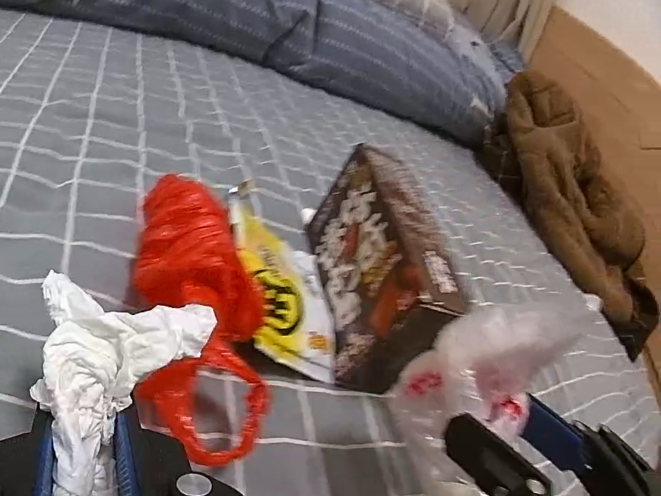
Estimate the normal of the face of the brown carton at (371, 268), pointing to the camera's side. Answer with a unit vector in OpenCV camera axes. [-0.83, -0.28, -0.48]
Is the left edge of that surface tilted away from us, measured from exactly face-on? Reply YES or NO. YES
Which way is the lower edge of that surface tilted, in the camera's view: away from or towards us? towards
